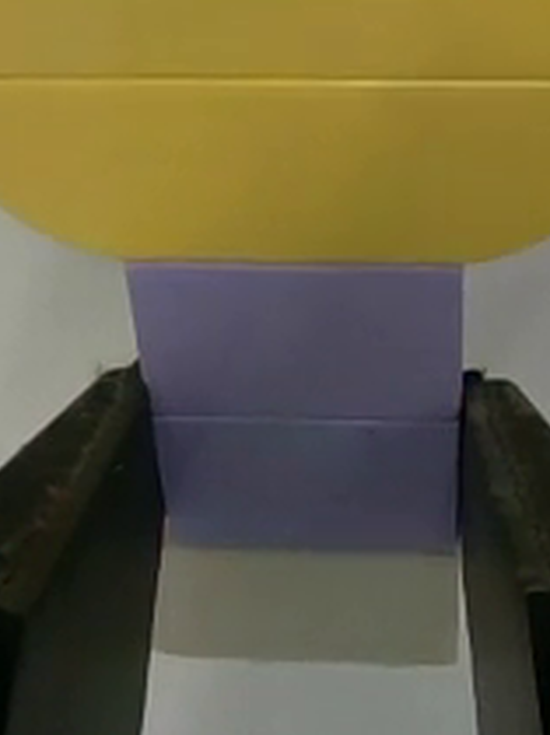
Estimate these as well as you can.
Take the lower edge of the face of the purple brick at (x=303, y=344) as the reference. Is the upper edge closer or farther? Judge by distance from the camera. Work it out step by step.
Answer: Normal (right, down, forward): x=-0.11, y=0.59, z=-0.80
Result: closer
